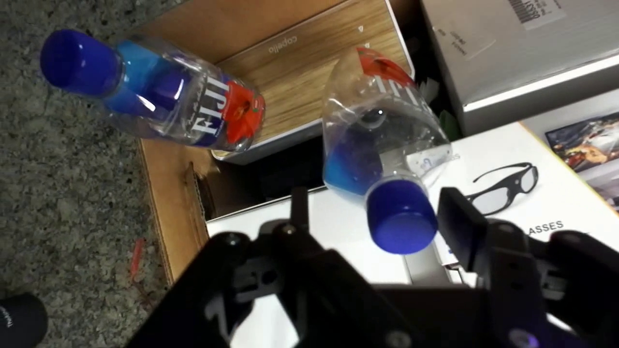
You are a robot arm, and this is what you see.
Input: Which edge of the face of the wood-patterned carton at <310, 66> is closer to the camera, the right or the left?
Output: the right edge
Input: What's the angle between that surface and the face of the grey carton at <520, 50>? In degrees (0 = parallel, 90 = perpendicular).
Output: 26°
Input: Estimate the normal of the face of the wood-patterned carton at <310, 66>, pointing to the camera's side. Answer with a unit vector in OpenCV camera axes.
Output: [-0.26, 0.00, -0.97]
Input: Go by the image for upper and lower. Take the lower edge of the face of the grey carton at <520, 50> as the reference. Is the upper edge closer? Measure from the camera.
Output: no
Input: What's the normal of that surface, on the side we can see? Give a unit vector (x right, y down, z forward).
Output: [-0.45, -0.37, -0.81]
